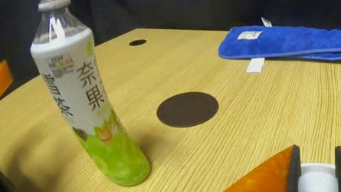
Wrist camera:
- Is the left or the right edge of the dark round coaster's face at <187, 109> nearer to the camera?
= The right edge
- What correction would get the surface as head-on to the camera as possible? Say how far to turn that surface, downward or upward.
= Turn it downward by 56 degrees
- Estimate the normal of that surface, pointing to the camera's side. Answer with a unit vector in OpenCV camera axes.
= (-0.18, -0.85, -0.49)
